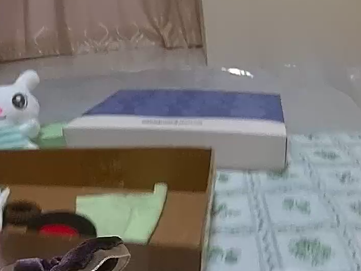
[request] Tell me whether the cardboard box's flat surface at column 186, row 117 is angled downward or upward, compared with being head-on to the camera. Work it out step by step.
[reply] Normal (right, down, forward): [-0.04, -0.94, -0.33]
Result: up
